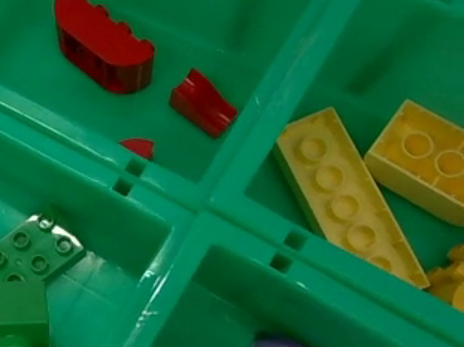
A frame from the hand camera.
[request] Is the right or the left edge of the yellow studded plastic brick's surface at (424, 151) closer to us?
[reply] Left
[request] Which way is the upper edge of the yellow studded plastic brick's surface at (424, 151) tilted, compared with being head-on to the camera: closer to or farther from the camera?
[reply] Farther
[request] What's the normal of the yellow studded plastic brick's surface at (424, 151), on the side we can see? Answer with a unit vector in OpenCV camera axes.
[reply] (0.18, -0.24, -0.95)
